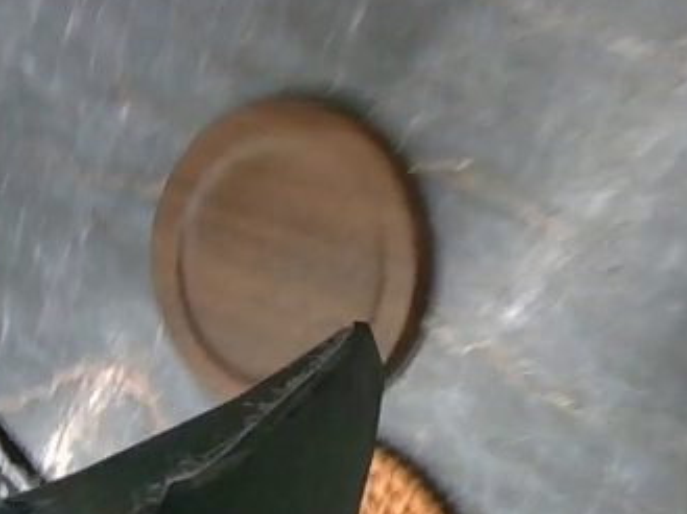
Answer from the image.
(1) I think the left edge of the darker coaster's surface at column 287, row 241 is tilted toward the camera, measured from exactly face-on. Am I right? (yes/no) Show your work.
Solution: Normal (right, down, forward): [-0.57, 0.02, -0.82]
Result: No.
